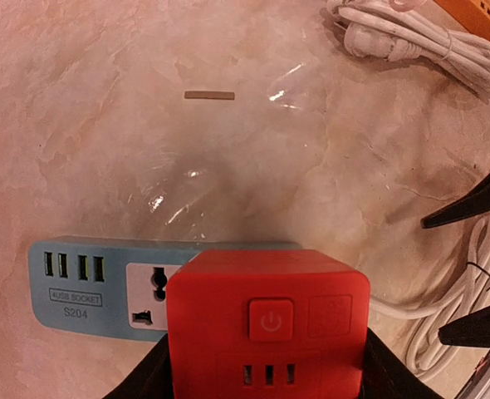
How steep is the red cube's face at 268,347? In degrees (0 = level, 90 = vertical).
7°

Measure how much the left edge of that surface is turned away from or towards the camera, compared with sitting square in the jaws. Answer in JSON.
{"direction": "towards", "degrees": 3}

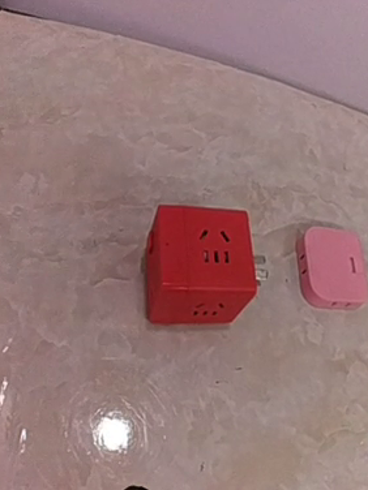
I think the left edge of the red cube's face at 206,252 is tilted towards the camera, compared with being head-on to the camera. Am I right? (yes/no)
Yes

